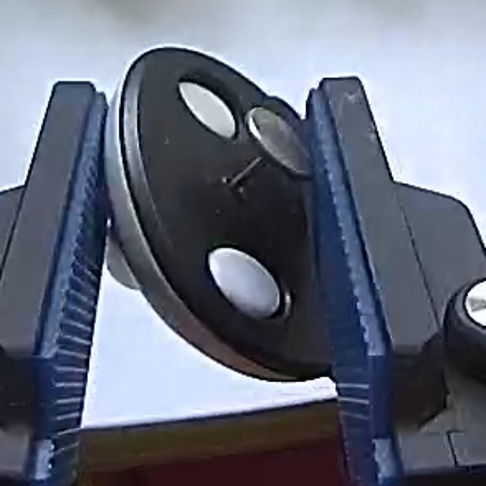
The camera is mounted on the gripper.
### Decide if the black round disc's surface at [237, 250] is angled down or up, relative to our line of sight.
Up

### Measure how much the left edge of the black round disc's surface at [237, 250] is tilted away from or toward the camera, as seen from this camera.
Toward by 40 deg

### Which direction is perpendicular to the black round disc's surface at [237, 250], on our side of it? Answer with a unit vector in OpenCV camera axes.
x=0.63, y=-0.26, z=-0.73

